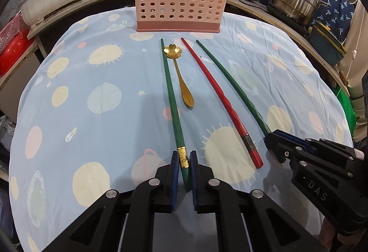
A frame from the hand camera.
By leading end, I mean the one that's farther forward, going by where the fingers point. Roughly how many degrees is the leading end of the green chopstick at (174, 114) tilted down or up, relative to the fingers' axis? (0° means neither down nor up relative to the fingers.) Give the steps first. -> Ends: upper (161, 38); lower (189, 191)
Axis, lower to upper (right, down, forward): [-0.19, -0.88, 0.44]
Fingers: [-0.01, -0.32, 0.95]
Result: Up by 45°
